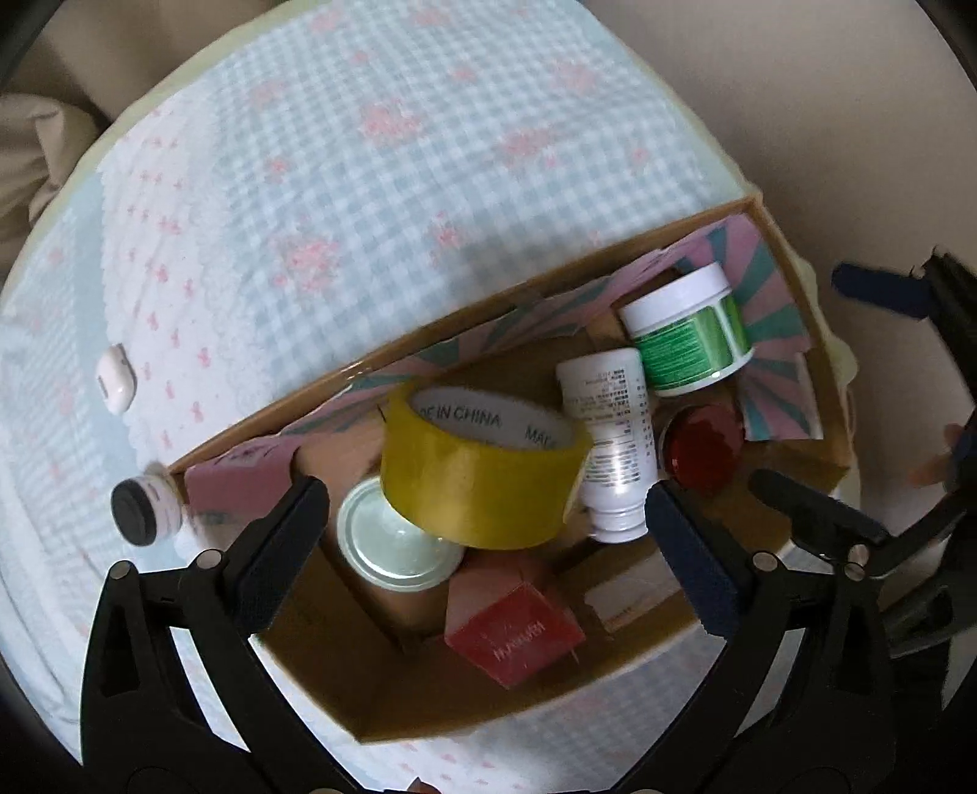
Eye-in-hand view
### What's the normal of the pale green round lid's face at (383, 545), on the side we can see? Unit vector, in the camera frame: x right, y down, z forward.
x=0.09, y=-0.05, z=-0.99

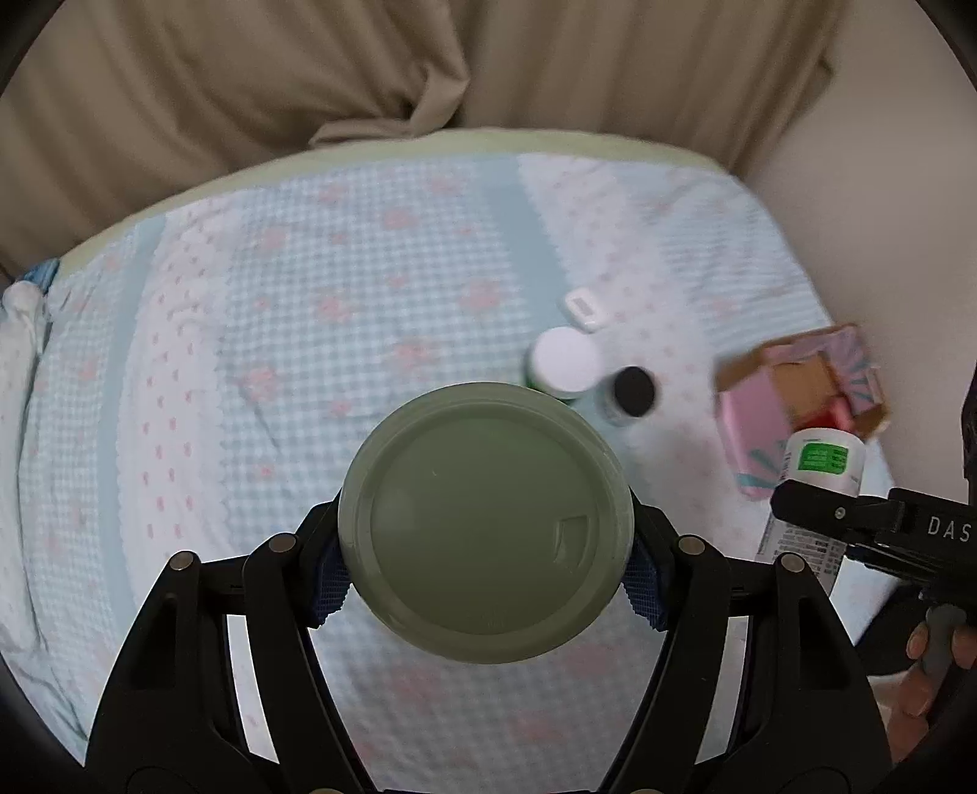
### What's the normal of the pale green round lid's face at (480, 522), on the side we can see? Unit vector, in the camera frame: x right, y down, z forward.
x=0.03, y=-0.25, z=-0.97

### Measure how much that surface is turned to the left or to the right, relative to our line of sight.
0°

